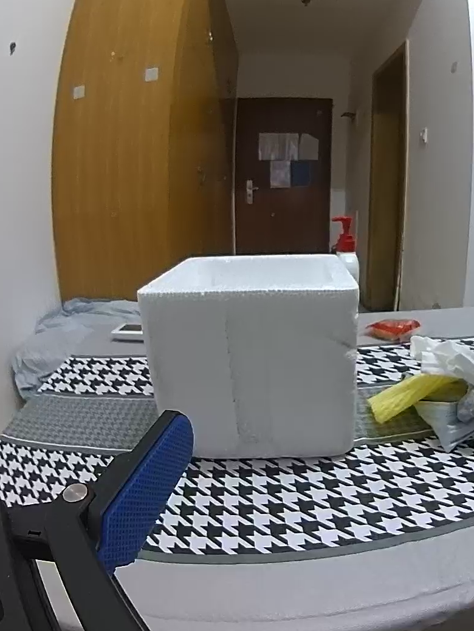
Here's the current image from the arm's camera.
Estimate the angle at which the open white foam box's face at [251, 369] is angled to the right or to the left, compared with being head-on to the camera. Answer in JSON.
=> {"direction": "left", "degrees": 5}
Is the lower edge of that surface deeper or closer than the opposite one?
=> Deeper.
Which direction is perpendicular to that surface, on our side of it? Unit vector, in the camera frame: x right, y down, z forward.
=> x=-0.12, y=0.31, z=-0.94
